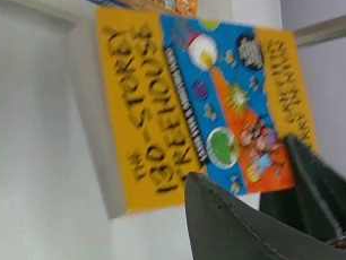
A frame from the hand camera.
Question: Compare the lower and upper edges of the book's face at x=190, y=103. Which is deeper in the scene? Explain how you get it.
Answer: Normal (right, down, forward): x=0.63, y=-0.20, z=-0.75
Result: upper

